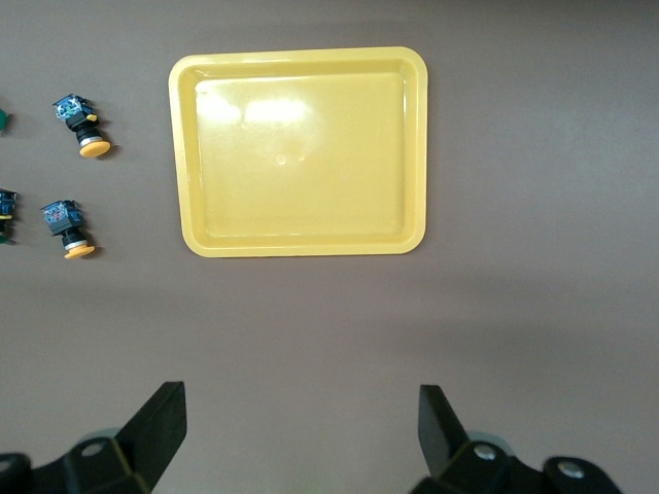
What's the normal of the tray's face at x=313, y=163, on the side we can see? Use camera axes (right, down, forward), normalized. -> [-0.04, 0.19, -0.98]
